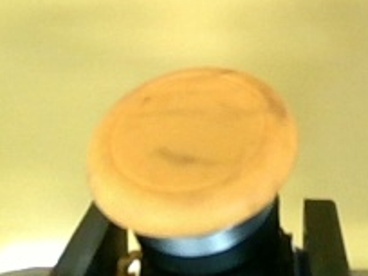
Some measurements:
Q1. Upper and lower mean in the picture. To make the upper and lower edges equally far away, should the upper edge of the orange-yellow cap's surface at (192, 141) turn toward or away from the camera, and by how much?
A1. turn it toward the camera by 42 deg

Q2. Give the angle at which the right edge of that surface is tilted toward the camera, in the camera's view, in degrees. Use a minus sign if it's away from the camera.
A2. 7

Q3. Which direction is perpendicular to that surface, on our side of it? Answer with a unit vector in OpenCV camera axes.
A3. x=-0.09, y=-0.67, z=-0.74

